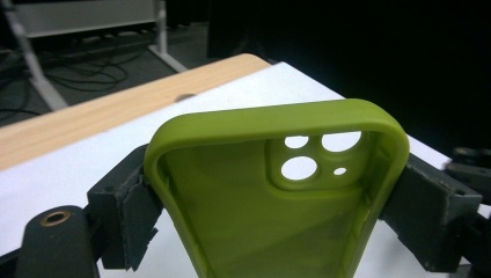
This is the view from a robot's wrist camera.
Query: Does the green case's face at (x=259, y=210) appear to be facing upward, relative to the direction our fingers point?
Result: no
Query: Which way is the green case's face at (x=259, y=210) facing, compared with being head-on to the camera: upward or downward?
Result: down
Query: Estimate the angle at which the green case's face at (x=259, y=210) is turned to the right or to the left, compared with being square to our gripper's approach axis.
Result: 2 degrees right
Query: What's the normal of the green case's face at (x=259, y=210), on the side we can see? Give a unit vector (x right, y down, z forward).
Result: (0.03, 0.54, -0.84)
